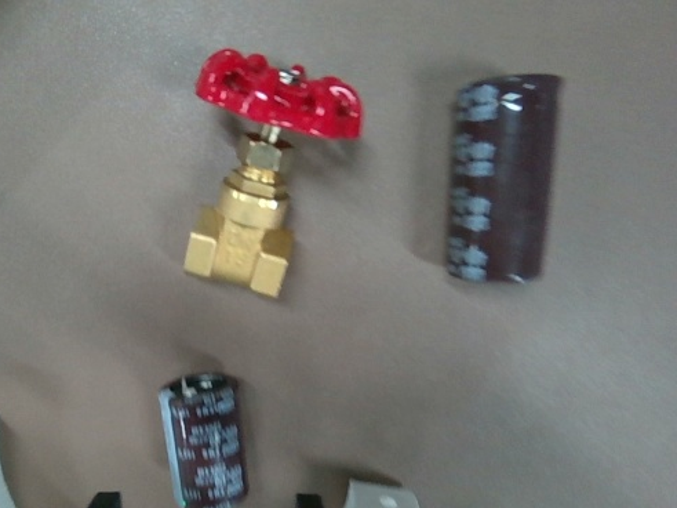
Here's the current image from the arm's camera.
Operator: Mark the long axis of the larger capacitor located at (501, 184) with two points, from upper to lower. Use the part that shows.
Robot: (507, 75) and (494, 283)
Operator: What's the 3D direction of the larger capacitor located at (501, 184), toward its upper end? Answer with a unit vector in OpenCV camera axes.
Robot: x=-0.02, y=-1.00, z=-0.09
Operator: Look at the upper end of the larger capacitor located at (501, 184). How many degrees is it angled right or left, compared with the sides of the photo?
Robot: right by 4°
